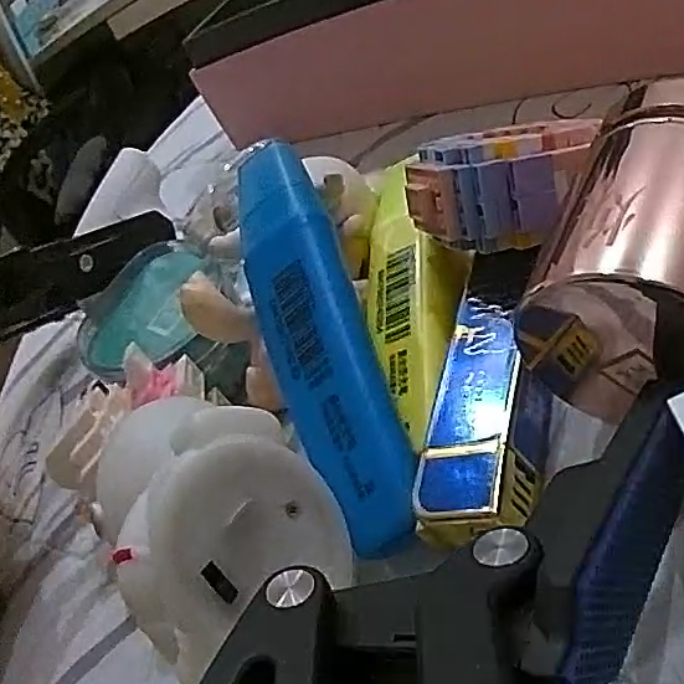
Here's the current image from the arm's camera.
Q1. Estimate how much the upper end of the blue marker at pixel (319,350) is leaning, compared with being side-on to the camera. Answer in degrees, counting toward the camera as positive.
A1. -33

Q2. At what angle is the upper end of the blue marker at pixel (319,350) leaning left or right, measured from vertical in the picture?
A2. 18 deg left

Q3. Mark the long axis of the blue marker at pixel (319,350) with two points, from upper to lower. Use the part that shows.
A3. (266,142) and (399,548)

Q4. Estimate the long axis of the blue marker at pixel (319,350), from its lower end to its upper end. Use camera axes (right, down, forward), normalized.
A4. [-0.29, -0.81, 0.50]

